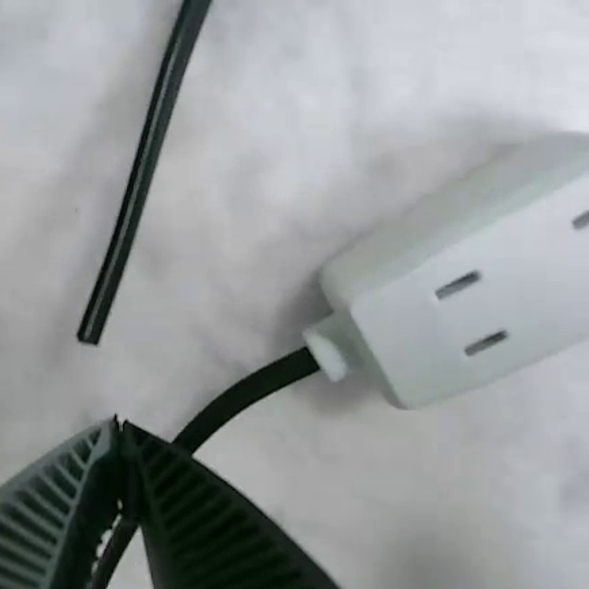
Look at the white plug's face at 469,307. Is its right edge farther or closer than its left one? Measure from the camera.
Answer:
farther
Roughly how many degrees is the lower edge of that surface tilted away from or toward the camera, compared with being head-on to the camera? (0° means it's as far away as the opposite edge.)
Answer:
21 degrees away from the camera
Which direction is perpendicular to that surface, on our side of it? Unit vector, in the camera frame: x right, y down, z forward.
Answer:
[0.15, 0.32, -0.94]
